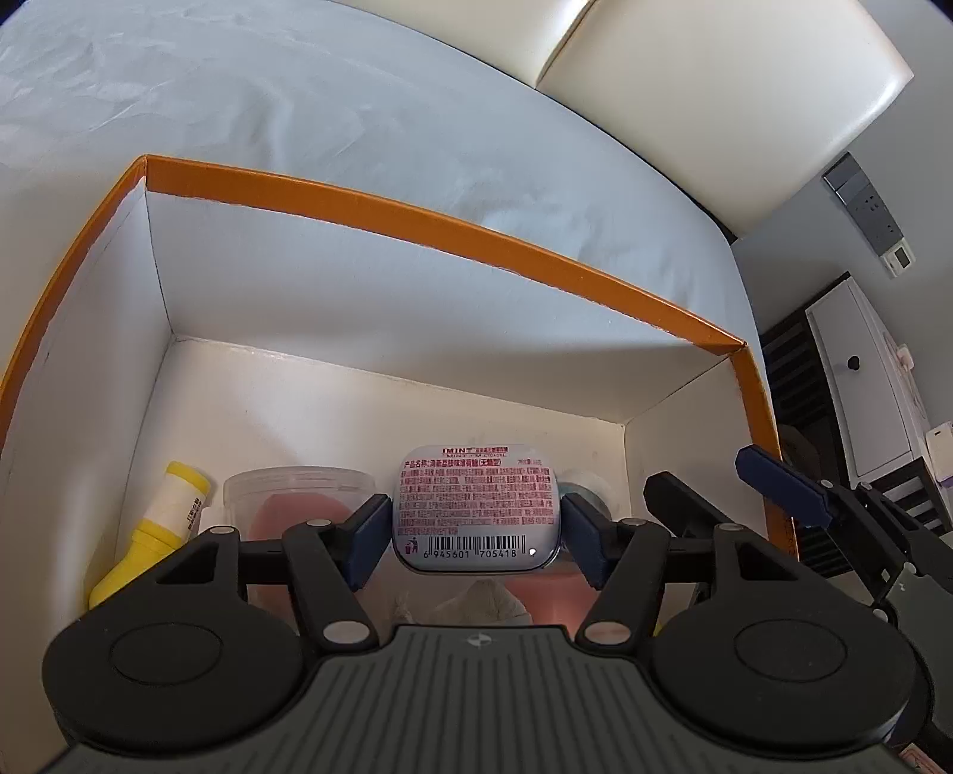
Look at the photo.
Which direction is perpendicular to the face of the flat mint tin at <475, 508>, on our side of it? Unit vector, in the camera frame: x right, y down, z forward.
(-0.02, -0.47, -0.88)
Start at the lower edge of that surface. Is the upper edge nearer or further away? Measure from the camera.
further away
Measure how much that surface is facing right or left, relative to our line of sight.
left by 1°
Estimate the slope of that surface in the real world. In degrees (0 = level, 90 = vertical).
26°
